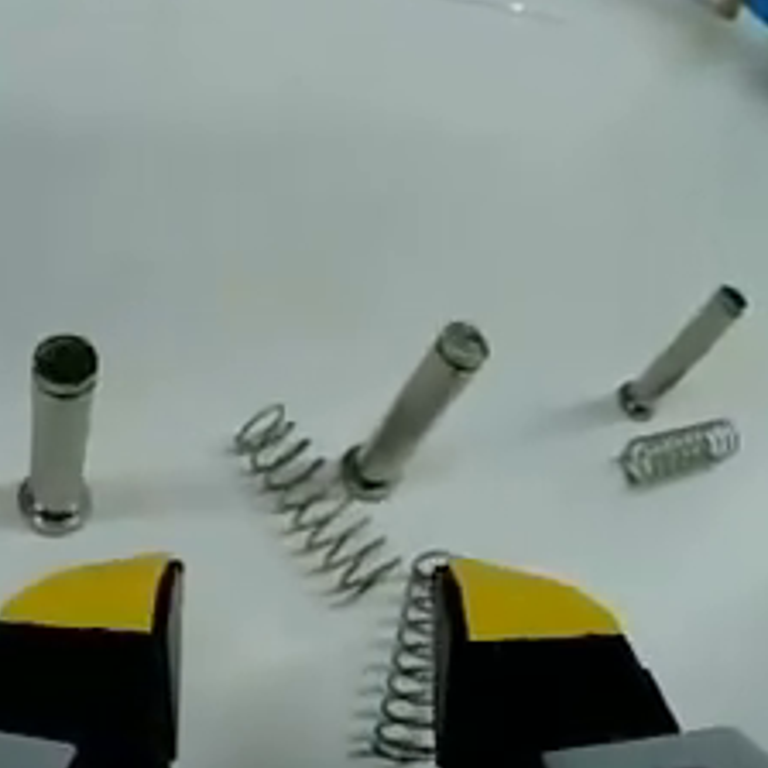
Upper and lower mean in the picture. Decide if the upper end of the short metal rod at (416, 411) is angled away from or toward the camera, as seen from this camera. toward the camera
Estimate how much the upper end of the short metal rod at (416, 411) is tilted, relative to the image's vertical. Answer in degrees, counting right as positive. 36
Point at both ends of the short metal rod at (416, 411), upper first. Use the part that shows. (475, 327) and (355, 493)
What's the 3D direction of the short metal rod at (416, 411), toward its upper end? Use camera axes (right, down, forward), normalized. x=0.37, y=-0.59, z=-0.72
